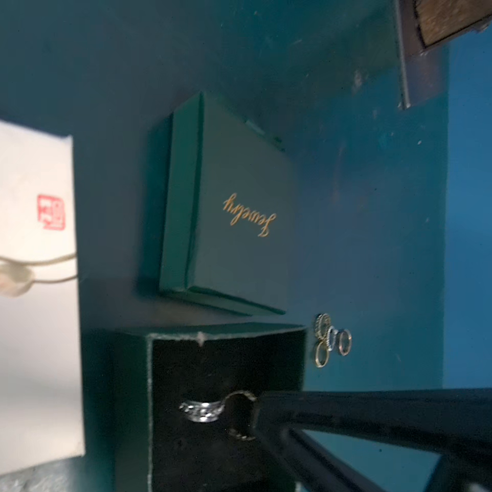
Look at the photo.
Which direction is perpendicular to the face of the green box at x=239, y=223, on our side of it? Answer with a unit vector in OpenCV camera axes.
(0.82, -0.09, -0.56)
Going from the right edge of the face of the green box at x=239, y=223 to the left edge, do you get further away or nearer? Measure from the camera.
Nearer
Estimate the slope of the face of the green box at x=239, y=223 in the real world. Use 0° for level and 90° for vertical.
1°
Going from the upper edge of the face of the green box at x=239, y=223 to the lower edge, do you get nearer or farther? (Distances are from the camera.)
Nearer
